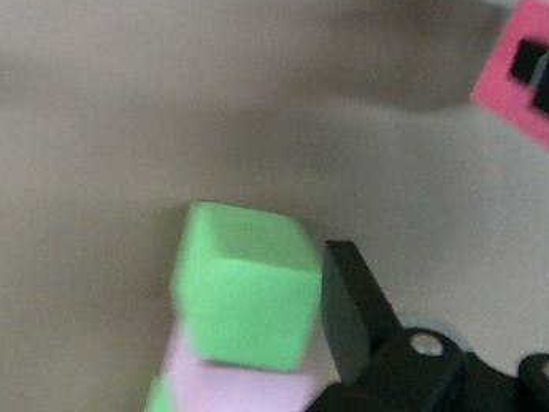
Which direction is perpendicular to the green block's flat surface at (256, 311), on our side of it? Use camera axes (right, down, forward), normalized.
(0.22, 0.48, -0.85)
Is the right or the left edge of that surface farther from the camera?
right
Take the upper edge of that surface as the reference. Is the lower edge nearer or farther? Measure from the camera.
farther
